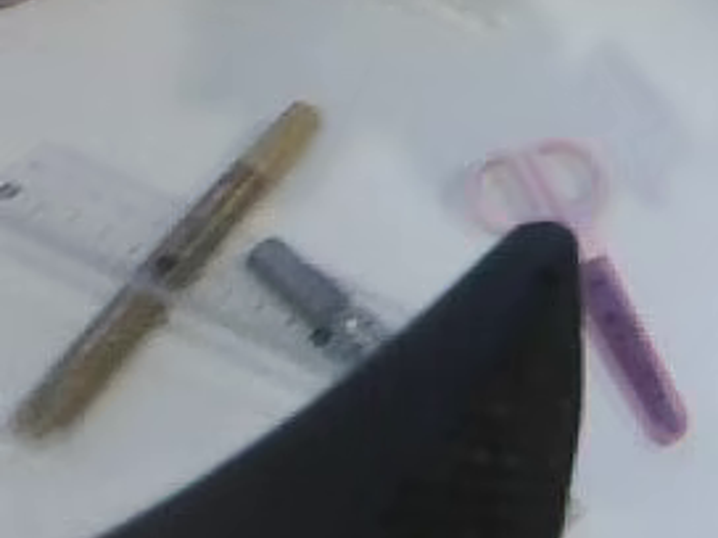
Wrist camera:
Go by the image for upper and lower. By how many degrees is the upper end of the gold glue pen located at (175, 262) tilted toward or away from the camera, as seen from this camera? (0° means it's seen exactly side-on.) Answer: Away by 27°
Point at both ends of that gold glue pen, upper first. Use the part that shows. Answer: (311, 106) and (24, 437)
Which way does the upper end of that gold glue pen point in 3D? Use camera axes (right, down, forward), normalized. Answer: [0.48, -0.72, 0.50]
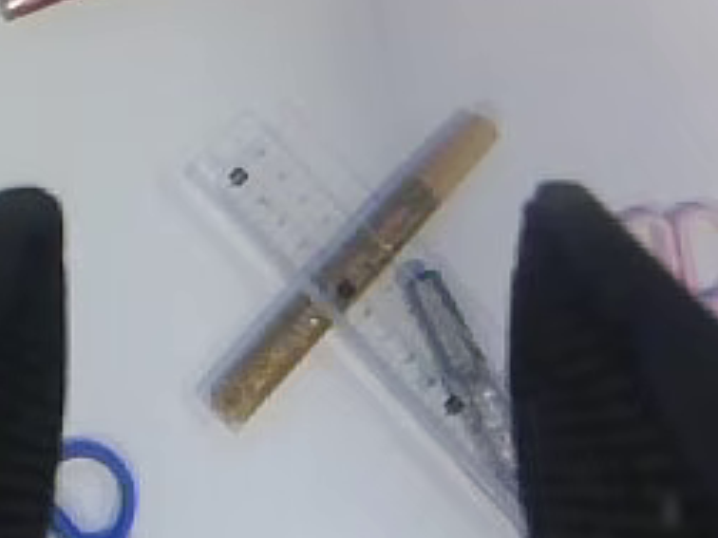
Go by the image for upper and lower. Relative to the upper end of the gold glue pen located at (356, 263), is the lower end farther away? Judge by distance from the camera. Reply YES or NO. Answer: NO
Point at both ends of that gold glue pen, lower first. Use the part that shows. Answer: (219, 415) and (489, 118)
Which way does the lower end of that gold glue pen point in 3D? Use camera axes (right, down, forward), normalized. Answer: [-0.68, 0.72, -0.16]
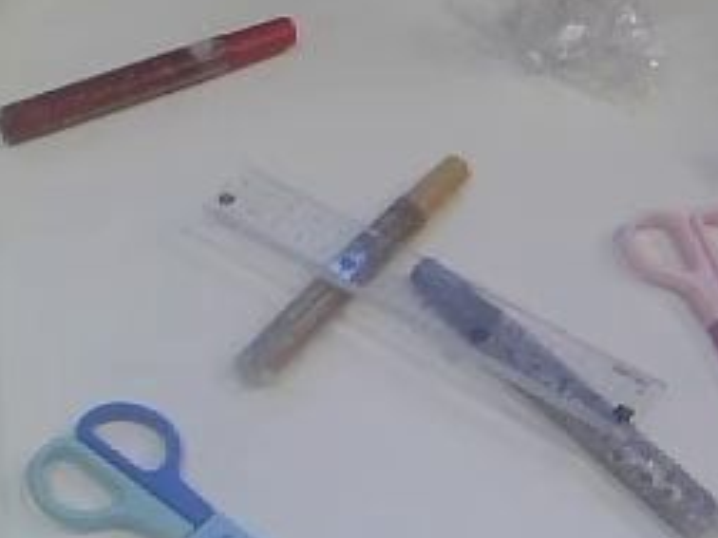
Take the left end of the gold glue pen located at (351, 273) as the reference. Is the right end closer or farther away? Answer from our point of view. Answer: Farther away
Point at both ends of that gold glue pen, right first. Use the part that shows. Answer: (464, 162) and (243, 379)
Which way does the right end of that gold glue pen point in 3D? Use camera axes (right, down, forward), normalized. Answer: [0.55, -0.55, 0.63]
